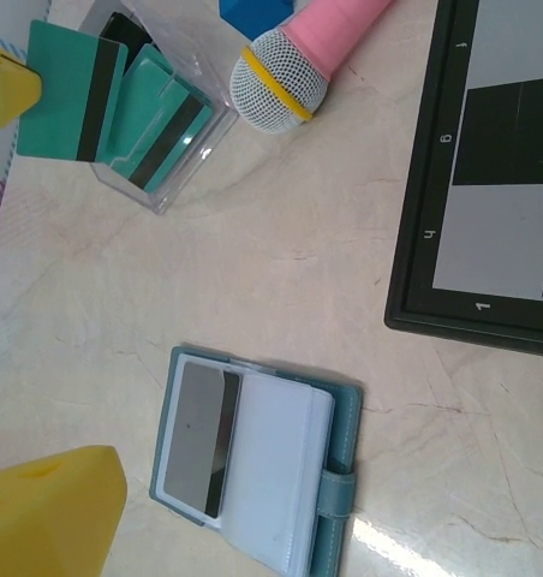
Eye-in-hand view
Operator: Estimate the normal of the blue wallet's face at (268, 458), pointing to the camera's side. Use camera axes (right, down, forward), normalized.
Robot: (-0.74, -0.16, -0.65)
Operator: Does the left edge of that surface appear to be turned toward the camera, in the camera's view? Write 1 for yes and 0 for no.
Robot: 0
